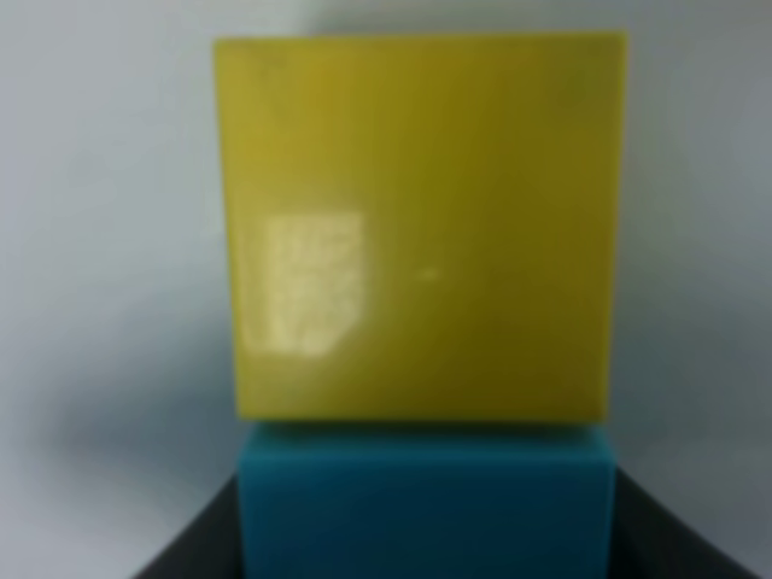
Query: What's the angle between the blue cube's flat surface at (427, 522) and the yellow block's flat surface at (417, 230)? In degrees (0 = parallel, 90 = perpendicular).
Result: 6°
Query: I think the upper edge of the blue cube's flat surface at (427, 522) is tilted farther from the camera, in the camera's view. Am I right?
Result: No
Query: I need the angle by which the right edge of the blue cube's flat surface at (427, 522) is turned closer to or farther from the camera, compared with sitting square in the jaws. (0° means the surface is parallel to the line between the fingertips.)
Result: 3° closer
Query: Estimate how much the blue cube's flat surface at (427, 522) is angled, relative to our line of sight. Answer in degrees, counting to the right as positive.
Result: 0
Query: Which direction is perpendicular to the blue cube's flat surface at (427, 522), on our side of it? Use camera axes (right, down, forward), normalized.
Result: (-0.05, 0.13, -0.99)
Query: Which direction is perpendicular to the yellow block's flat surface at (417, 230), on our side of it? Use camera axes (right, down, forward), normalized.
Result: (-0.08, 0.23, -0.97)
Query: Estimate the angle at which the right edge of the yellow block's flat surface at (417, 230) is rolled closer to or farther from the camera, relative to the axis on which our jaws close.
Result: 5° closer
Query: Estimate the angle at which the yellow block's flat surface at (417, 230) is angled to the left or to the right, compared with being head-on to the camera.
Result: 2° left
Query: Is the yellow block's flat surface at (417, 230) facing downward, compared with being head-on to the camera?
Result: Yes
